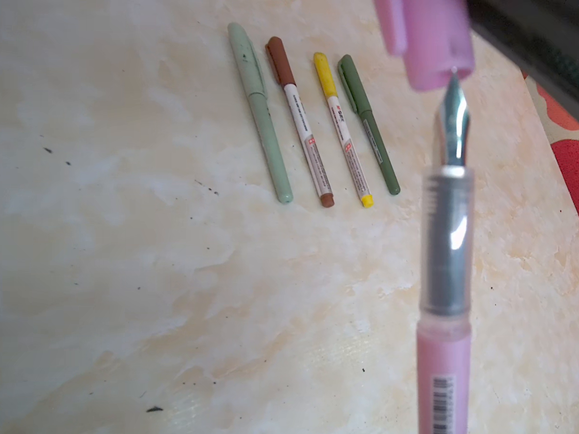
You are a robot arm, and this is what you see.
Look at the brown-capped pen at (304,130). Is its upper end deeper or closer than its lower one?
Deeper
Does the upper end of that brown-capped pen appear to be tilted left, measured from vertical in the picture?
Yes
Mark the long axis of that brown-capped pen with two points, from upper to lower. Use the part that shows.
(272,37) and (330,207)
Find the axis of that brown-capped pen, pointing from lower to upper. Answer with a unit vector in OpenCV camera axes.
x=-0.26, y=-0.89, z=0.37
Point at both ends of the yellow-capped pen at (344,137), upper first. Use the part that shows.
(316,52) and (368,207)
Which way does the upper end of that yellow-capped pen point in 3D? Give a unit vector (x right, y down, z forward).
x=-0.25, y=-0.90, z=0.36
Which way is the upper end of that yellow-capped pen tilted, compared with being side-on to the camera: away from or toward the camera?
Away
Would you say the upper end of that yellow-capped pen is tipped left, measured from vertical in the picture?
Yes
